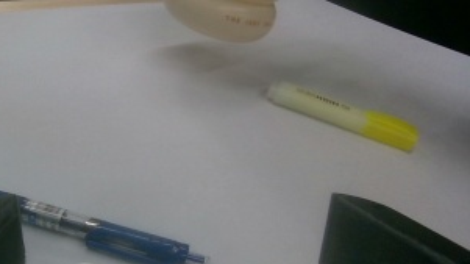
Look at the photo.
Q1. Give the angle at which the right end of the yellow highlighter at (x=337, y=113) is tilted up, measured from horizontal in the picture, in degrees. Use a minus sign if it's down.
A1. -19

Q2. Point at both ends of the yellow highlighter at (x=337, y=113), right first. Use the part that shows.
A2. (x=416, y=141) and (x=269, y=89)

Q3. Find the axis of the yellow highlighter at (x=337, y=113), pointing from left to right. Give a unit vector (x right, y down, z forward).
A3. x=0.92, y=0.38, z=-0.05

